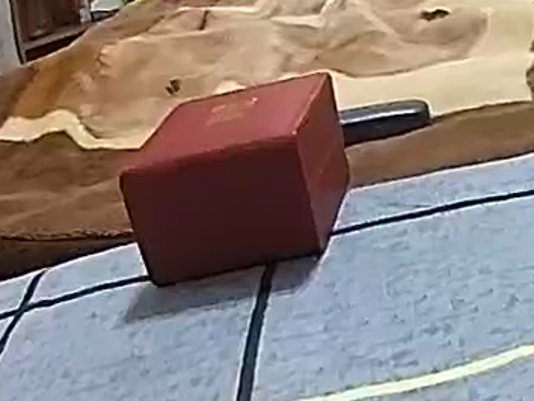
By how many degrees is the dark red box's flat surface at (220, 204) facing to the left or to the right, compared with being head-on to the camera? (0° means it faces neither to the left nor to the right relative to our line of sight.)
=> 17 deg to the left
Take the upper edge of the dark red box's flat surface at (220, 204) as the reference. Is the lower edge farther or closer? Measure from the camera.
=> farther
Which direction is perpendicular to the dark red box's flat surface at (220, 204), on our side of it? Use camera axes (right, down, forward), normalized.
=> x=-0.23, y=0.36, z=-0.90
